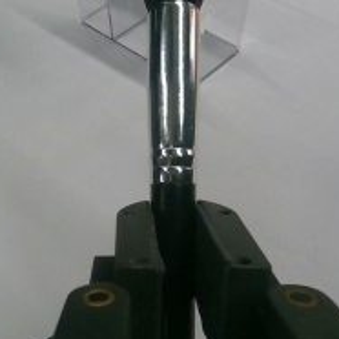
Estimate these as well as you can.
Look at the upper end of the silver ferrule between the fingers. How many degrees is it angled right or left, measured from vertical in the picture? 1 deg right
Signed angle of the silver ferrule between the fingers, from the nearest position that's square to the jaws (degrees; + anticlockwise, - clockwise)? 0
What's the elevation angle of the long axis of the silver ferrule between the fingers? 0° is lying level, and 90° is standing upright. 36 deg
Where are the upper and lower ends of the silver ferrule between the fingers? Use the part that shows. column 175, row 2 and column 173, row 183
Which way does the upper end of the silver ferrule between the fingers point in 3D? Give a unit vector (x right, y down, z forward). [0.01, -1.00, 0.03]
